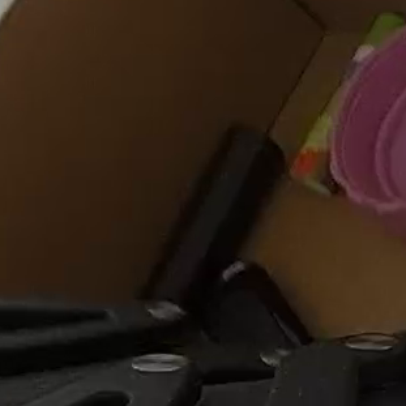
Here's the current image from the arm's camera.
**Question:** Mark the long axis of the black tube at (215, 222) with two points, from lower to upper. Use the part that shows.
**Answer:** (166, 310) and (265, 134)

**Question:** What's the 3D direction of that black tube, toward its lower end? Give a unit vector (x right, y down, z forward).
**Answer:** (-0.51, 0.85, -0.12)

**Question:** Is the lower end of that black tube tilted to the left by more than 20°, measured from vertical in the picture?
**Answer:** yes

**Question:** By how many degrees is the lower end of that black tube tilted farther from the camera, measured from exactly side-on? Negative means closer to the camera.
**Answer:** -6

